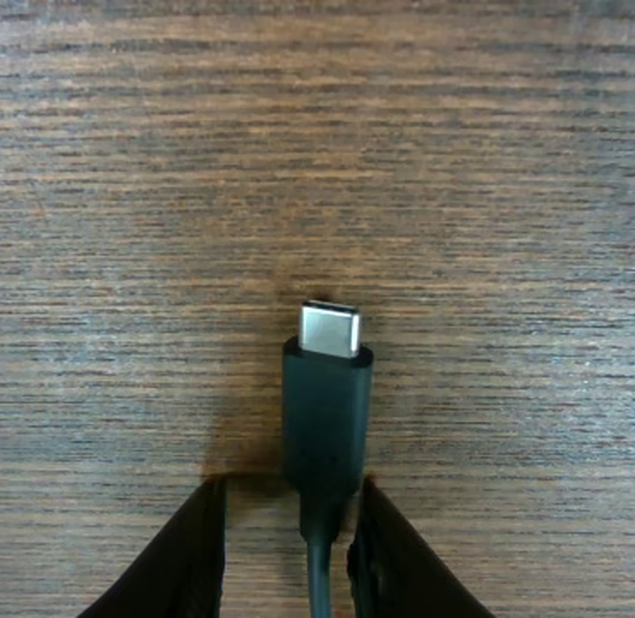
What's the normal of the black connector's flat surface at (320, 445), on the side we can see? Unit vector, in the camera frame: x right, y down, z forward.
(-0.13, 0.46, -0.88)
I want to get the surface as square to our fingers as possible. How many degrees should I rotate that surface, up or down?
Turn it 3° up
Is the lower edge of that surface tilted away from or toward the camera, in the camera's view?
Away
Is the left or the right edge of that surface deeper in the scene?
Left
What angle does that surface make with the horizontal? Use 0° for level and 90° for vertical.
9°
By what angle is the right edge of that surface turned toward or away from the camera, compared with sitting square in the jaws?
9° toward
